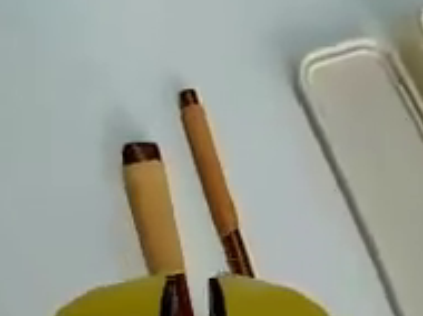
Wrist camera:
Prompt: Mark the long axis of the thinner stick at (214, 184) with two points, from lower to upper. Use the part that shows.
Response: (244, 279) and (184, 89)

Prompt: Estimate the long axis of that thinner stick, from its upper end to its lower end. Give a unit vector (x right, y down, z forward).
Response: [0.29, 0.92, -0.28]

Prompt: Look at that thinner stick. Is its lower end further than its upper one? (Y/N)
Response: N

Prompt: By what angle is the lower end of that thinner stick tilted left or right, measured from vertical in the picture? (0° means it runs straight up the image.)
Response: right by 17 deg

